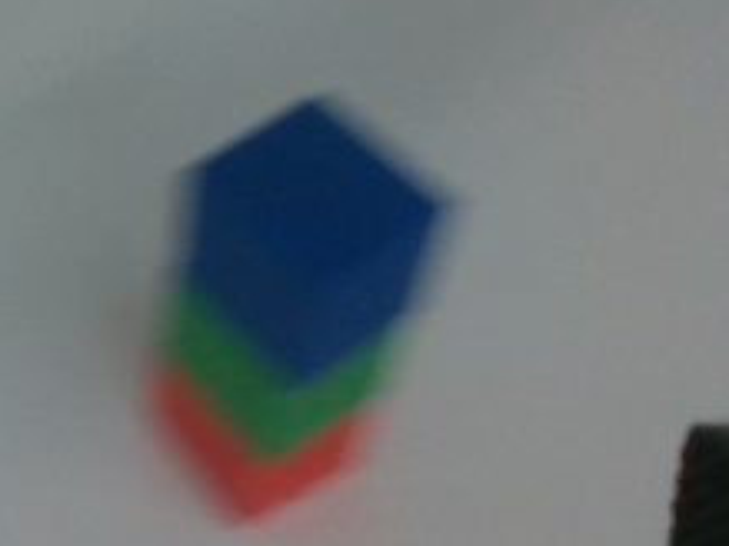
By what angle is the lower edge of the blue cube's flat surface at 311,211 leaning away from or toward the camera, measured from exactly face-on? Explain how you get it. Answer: Normal (right, down, forward): (0.17, -0.48, -0.86)
Result: toward by 31°
